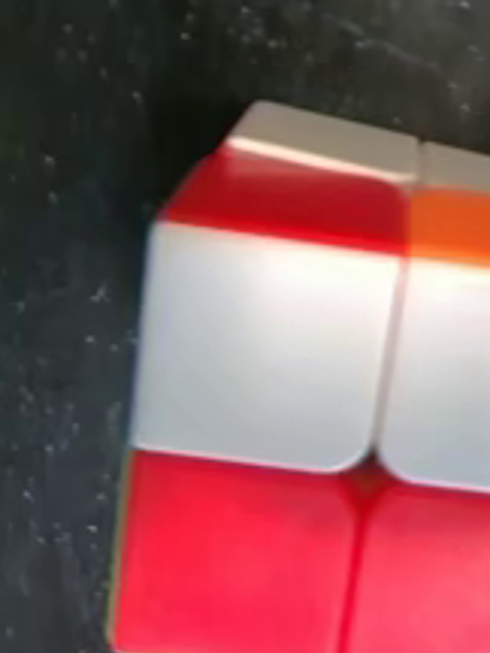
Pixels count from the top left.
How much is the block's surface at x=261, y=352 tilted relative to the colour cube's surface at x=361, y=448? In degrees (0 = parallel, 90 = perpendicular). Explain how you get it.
Normal (right, down, forward): (-0.13, 0.35, -0.93)
Other normal: (-0.13, 0.35, -0.93)
Result: 0°
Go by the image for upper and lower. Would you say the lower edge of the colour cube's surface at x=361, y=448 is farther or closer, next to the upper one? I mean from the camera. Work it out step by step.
Normal (right, down, forward): (-0.13, 0.35, -0.93)
Result: farther
